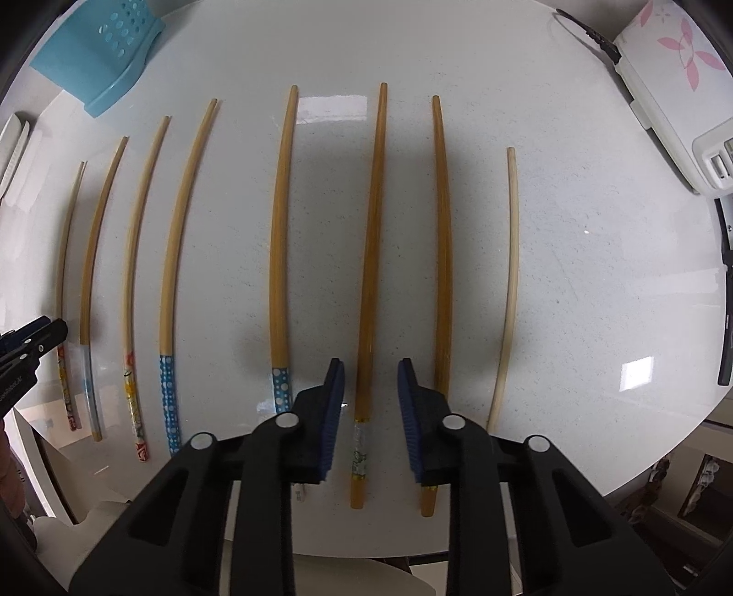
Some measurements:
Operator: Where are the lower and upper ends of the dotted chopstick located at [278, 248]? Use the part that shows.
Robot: [284, 413] and [295, 85]
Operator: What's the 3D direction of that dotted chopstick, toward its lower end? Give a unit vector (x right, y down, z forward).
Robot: (0.03, 1.00, -0.06)
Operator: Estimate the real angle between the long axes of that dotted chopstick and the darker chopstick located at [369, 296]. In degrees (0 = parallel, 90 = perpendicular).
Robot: 5 deg
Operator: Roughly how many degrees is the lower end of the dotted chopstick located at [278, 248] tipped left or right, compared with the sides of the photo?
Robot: left by 2 deg
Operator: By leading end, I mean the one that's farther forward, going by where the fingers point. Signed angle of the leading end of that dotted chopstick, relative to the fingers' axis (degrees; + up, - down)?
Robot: 72
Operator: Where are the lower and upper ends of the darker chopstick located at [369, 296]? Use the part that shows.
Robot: [356, 509] and [383, 82]
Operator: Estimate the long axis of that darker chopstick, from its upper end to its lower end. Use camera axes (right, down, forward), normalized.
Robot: (-0.06, 1.00, -0.05)
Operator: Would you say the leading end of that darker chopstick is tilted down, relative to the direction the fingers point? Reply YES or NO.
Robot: NO
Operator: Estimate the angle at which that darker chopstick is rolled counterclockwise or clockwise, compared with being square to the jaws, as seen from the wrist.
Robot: clockwise by 4 deg
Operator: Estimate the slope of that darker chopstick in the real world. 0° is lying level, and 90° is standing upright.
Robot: 0 deg
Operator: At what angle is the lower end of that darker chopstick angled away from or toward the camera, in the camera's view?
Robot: toward by 7 deg
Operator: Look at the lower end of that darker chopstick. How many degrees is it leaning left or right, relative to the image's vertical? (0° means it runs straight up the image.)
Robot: left by 4 deg
